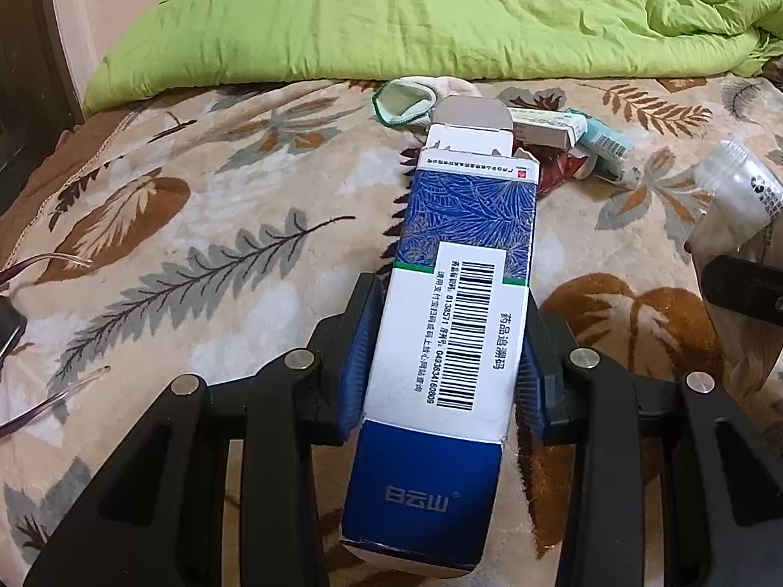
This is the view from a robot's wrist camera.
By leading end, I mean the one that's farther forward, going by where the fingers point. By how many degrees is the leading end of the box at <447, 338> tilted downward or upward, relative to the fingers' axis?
46 deg up
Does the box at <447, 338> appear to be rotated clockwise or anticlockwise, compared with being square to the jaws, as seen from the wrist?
Clockwise
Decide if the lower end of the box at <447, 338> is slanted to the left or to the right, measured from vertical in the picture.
Left
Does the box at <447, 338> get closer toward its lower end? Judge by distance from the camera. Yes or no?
Yes
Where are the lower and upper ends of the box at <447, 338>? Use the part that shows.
<393, 569> and <492, 99>
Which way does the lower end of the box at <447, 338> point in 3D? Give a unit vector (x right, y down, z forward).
(-0.24, 0.95, -0.19)
